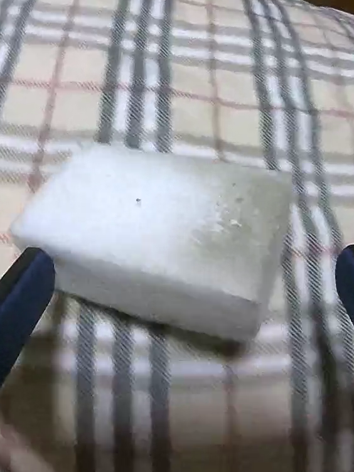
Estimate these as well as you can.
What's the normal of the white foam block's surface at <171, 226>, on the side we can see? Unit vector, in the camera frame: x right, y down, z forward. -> (0.02, -0.53, -0.85)
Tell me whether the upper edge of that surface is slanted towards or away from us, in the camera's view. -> away
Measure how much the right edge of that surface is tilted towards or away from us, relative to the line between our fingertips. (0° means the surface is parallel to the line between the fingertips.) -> 2° away
